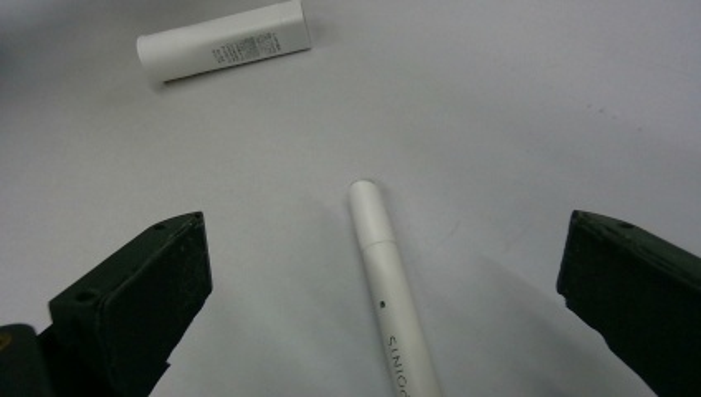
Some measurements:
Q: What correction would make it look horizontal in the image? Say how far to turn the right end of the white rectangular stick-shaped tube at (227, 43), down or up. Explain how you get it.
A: Ends: right (306, 25); left (141, 61)
Result: turn it down by 12°
